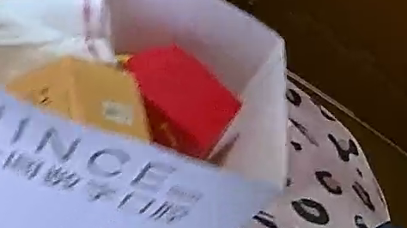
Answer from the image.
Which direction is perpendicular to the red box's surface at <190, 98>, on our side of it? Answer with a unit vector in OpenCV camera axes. [0.37, -0.54, -0.76]
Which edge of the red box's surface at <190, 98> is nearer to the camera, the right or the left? the left edge
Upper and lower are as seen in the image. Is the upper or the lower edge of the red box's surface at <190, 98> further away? the upper edge
